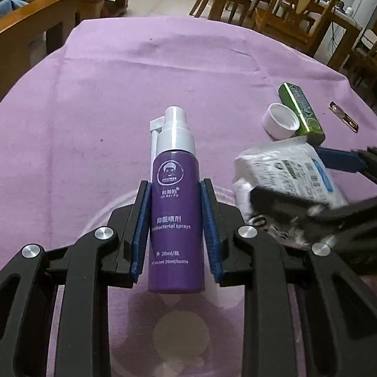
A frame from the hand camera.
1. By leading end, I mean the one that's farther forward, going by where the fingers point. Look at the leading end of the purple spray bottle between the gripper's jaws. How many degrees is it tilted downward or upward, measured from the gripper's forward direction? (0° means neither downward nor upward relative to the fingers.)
35° upward
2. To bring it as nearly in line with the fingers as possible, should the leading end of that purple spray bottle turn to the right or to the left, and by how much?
Turn it 1° to the right
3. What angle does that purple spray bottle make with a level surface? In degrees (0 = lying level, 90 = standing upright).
3°
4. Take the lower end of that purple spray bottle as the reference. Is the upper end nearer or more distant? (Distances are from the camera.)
More distant
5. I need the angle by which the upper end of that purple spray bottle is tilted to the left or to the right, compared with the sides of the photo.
1° to the left
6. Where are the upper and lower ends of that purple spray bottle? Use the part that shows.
<174, 105> and <177, 293>
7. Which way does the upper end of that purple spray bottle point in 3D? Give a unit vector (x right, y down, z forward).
[-0.04, -0.90, 0.43]
